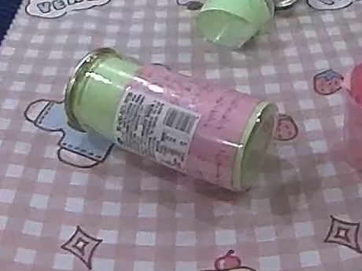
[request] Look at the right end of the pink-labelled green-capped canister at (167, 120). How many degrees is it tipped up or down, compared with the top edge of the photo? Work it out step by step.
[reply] Ends: right (266, 154); left (70, 76)
Result: 22 degrees down
